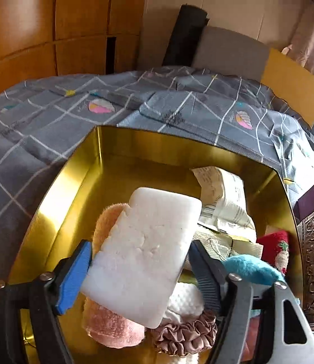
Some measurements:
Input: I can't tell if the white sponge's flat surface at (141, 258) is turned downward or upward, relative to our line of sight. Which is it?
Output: upward
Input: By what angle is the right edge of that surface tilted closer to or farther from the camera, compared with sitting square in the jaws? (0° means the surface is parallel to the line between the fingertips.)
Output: closer to the camera by 9°
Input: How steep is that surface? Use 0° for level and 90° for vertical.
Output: 13°
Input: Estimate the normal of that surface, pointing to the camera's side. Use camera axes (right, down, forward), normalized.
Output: x=-0.06, y=-0.63, z=-0.77
